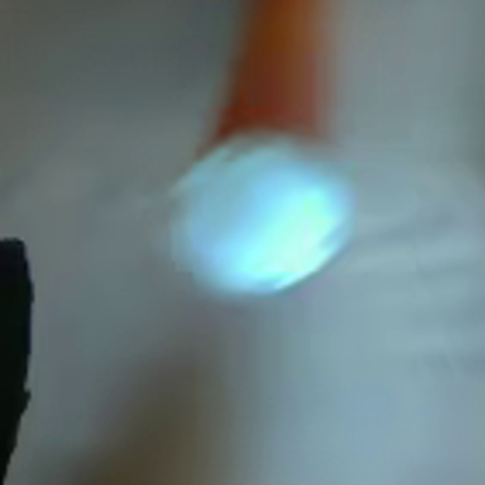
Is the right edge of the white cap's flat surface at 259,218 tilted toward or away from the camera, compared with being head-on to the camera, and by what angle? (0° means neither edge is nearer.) Toward by 3 degrees
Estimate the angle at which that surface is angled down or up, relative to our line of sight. Down by 31 degrees
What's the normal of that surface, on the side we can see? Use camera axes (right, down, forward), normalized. (-0.05, 0.53, -0.85)
